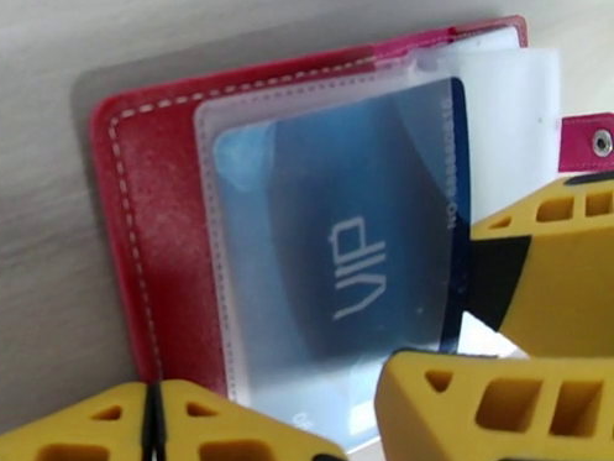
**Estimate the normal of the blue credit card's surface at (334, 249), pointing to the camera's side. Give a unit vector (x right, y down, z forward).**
[0.39, 0.28, -0.88]

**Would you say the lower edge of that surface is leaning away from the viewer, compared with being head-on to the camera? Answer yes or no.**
yes

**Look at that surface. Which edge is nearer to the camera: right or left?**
left

